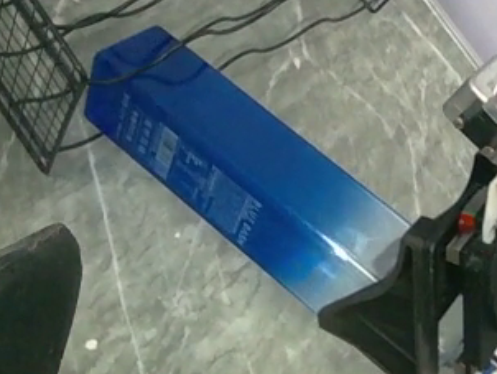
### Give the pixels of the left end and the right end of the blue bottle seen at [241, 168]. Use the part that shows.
[99, 51] and [379, 282]

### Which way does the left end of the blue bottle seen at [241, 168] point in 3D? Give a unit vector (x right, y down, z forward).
x=-0.74, y=-0.61, z=0.28

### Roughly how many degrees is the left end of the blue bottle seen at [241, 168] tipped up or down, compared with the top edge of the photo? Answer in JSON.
{"direction": "up", "degrees": 39}

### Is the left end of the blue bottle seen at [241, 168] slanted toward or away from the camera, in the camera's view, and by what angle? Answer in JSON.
{"direction": "away", "degrees": 19}

